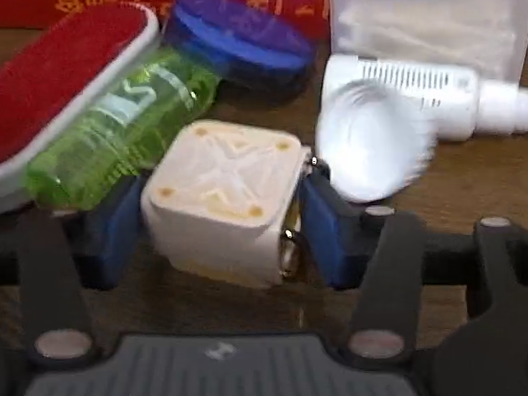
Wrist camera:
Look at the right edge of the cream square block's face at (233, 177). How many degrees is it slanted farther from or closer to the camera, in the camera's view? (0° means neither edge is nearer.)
closer by 7 deg

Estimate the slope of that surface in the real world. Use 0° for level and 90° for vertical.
2 deg

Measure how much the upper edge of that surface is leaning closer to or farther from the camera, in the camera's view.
farther by 42 deg

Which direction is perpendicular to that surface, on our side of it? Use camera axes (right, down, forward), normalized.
[-0.05, -0.64, -0.77]

